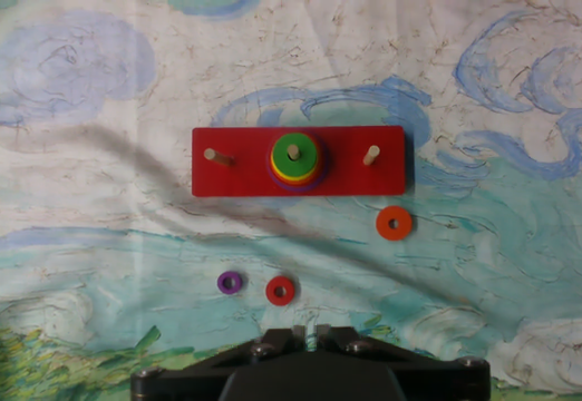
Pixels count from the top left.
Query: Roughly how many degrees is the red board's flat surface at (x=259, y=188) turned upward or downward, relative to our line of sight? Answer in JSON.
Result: {"direction": "up", "degrees": 4}
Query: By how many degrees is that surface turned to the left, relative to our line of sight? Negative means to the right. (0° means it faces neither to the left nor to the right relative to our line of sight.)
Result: 8
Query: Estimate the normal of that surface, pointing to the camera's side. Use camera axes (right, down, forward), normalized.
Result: x=-0.08, y=-0.05, z=-1.00
